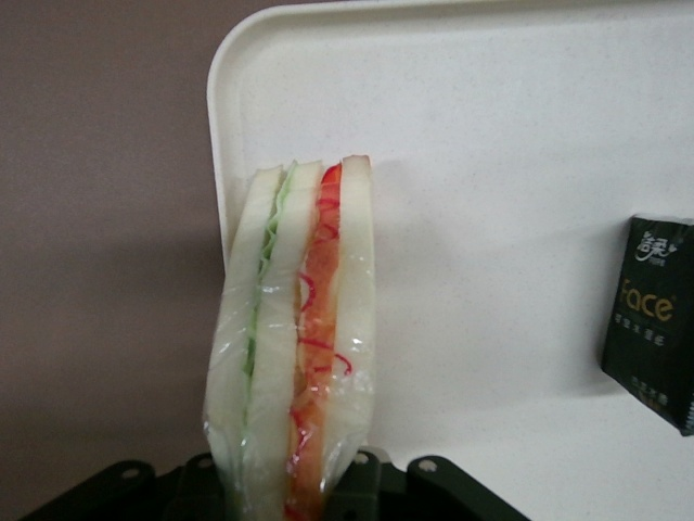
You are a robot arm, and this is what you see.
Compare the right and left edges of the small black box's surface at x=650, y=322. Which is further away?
left
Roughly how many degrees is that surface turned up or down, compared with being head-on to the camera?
5° up
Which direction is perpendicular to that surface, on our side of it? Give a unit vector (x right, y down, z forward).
[-1.00, -0.08, 0.03]
